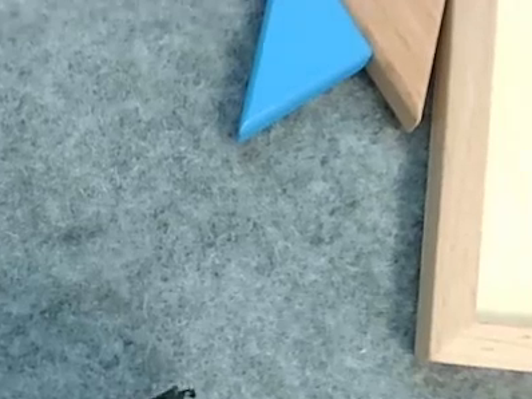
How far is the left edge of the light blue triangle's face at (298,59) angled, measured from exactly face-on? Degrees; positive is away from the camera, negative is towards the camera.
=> -11
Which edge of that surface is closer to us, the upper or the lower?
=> Lower.
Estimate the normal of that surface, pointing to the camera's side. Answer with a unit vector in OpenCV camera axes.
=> x=0.14, y=-0.21, z=-0.97
